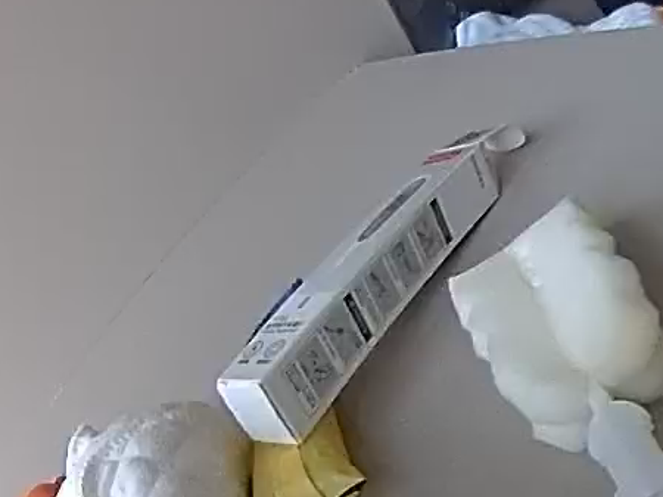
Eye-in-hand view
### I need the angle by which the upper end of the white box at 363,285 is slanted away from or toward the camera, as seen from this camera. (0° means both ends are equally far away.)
36 deg away from the camera.

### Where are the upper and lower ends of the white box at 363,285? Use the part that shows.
492,149 and 245,431

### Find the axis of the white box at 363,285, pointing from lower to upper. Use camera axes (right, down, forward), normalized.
x=0.60, y=-0.57, z=0.57

